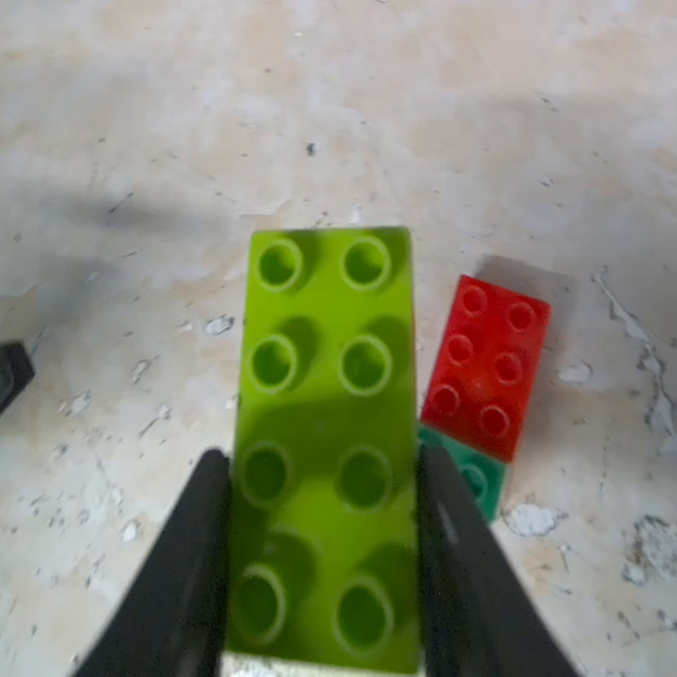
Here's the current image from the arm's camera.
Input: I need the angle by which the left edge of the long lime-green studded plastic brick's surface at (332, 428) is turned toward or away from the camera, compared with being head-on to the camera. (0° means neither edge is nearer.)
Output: Away by 7°
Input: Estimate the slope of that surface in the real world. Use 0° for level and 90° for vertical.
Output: 13°
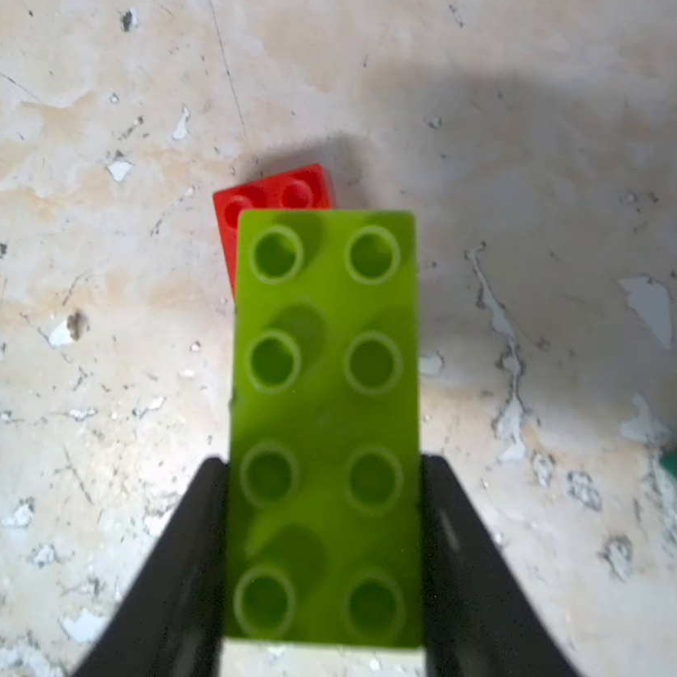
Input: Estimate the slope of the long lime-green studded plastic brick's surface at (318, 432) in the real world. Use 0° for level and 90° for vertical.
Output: 10°
